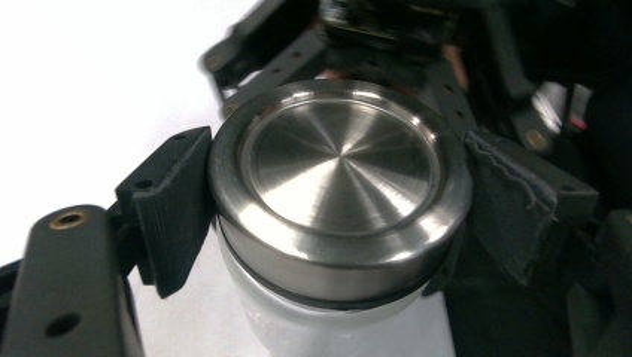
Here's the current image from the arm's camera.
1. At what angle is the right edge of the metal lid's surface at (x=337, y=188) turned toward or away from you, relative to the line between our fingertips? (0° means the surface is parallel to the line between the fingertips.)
away by 2 deg
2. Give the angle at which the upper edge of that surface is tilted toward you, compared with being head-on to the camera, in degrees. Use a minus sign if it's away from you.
-34
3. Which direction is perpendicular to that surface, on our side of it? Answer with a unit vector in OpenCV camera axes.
x=0.03, y=-0.58, z=-0.81
